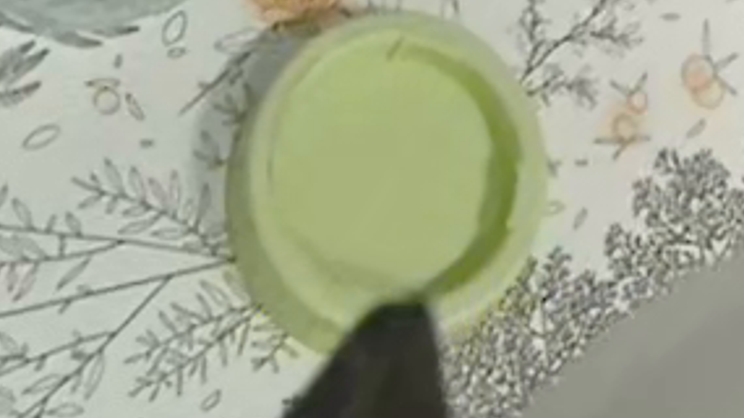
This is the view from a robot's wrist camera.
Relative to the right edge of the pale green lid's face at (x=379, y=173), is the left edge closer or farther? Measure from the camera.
Closer
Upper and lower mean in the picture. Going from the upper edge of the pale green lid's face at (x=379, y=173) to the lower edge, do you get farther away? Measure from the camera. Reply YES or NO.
NO
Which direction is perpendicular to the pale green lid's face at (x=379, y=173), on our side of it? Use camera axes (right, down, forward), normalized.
x=0.34, y=-0.34, z=-0.88
